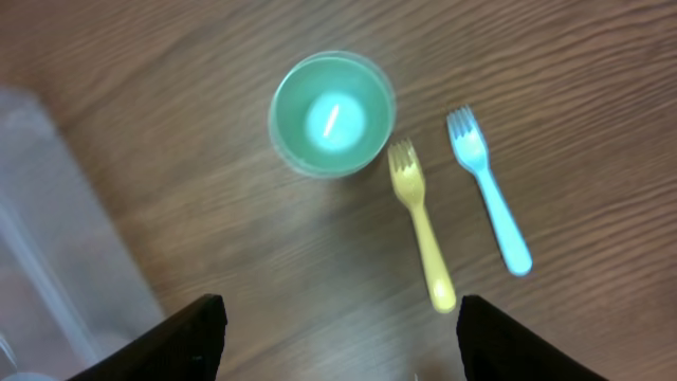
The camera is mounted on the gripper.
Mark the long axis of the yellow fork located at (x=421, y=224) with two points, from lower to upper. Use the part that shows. (x=448, y=312) and (x=397, y=143)
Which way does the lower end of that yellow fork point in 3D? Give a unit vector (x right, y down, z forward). [0.31, 0.95, 0.10]
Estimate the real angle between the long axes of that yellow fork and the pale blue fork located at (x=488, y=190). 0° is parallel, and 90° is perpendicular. 8°
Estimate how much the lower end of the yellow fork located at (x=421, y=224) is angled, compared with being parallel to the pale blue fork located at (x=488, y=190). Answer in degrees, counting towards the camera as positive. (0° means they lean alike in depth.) 2
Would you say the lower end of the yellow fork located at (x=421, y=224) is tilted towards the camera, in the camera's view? no
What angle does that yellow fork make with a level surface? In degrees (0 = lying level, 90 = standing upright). 1°
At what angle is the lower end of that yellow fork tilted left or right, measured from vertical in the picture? 17° right
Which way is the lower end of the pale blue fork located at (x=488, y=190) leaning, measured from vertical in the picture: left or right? right
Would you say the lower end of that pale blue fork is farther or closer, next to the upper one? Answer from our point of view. farther
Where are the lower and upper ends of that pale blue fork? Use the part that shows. (x=526, y=275) and (x=454, y=111)
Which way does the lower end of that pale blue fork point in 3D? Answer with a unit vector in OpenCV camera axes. [0.44, 0.89, 0.10]
